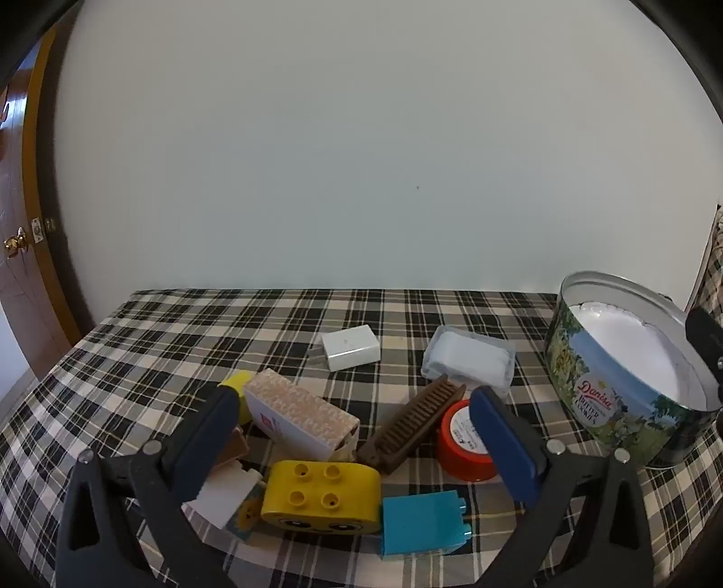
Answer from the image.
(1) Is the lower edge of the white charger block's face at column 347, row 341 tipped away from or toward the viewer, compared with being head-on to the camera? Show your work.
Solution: Normal (right, down, forward): (-0.04, -0.84, -0.54)
Result: toward
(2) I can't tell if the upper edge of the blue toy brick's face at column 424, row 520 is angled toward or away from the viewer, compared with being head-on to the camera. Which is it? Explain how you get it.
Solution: Normal (right, down, forward): (-0.02, -0.90, -0.44)
Result: away
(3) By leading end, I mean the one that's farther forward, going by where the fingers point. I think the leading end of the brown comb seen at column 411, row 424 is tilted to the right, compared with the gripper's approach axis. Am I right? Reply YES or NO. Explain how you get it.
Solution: Ends: upper column 454, row 376; lower column 366, row 470
Axis, lower to upper (right, down, forward): (0.68, -0.35, 0.65)
Fingers: (-0.04, -0.21, 0.98)
Result: YES
